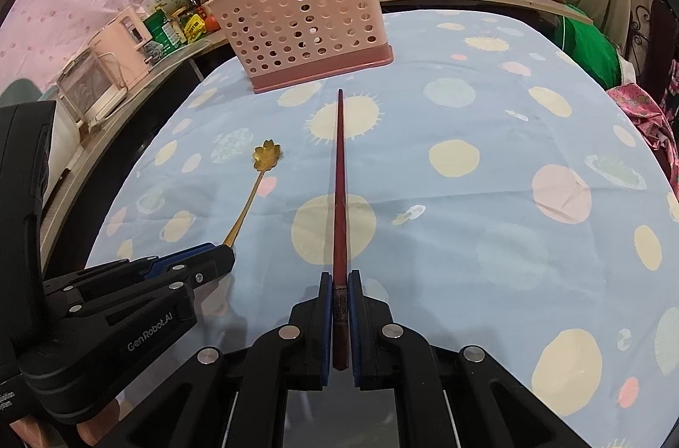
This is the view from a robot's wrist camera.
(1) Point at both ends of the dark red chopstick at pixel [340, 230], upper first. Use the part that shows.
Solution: [340, 89] and [341, 370]
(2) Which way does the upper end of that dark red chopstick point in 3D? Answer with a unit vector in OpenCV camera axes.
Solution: x=0.00, y=-0.79, z=0.61
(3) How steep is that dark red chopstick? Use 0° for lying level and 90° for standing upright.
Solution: 5°
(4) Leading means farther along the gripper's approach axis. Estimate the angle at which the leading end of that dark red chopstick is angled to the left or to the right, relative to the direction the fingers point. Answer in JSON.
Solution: {"direction": "none", "degrees": 0}
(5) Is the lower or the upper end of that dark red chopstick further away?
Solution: upper
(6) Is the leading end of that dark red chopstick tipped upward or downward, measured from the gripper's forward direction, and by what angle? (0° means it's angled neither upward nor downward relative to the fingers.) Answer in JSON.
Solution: {"direction": "up", "degrees": 36}
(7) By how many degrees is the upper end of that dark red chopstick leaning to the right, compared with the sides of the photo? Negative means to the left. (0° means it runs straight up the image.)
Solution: 0
